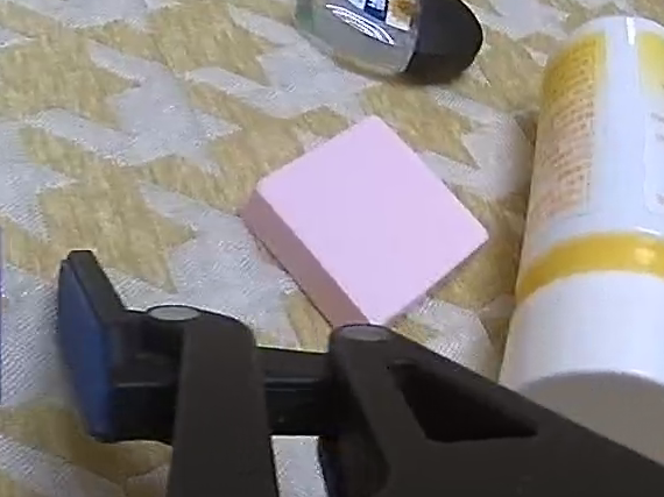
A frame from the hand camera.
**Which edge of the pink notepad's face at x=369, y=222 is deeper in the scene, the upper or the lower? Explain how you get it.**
Normal (right, down, forward): (0.33, -0.51, -0.79)
Result: The upper edge

